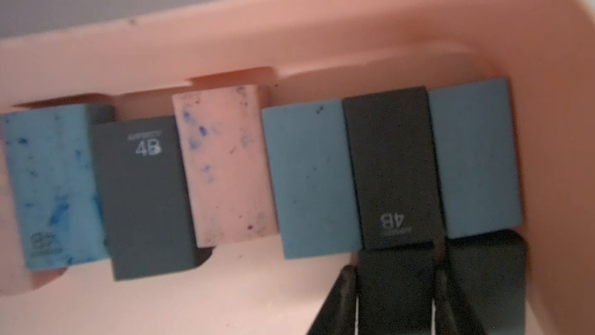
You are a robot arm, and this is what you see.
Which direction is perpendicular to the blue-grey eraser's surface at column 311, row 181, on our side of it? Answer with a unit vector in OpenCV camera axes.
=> [-0.32, 0.24, -0.92]
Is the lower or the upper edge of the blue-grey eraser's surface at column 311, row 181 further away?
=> the lower edge
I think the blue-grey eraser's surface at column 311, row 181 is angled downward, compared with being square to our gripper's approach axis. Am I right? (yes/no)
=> no
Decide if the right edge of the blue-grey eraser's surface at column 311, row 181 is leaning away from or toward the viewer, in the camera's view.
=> toward the viewer
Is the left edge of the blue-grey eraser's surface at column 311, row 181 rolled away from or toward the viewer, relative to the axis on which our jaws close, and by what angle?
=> toward the viewer by 1°
